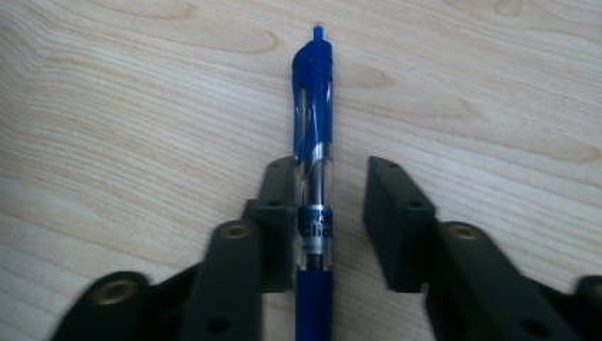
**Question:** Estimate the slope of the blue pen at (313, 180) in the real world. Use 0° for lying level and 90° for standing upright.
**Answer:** 1°.

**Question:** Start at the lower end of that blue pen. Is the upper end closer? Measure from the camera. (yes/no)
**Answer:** No.

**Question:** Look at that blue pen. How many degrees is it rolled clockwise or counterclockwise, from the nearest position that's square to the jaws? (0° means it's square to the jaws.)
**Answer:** 1° CCW.

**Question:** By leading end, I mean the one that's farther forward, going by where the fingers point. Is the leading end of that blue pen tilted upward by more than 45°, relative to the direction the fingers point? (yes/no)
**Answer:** Yes.

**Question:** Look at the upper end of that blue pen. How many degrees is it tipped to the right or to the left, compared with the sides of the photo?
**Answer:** 1° left.

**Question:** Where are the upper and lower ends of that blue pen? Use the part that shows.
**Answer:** (309, 26) and (317, 340)

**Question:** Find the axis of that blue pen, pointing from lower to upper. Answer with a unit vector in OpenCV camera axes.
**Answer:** (-0.01, -0.96, 0.27)

